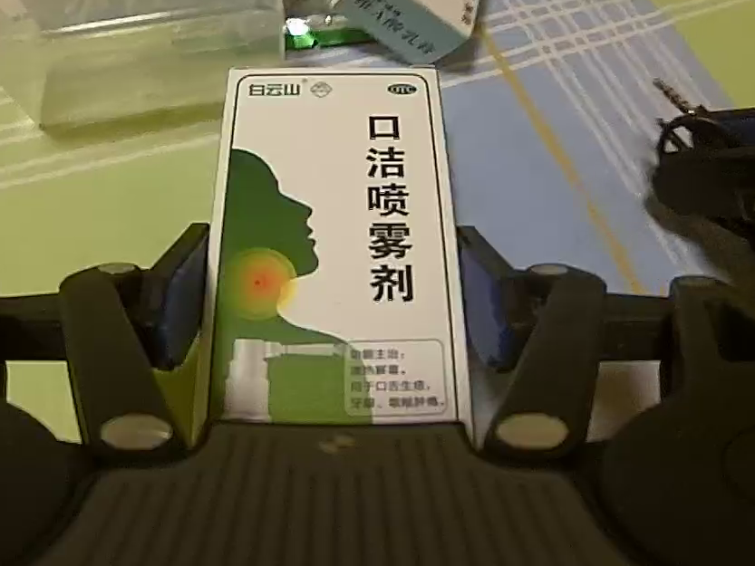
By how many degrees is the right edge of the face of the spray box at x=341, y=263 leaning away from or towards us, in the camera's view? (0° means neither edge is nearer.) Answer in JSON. {"direction": "away", "degrees": 1}
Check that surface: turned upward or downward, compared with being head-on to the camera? up
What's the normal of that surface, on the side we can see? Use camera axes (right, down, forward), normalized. x=0.06, y=-0.38, z=-0.92
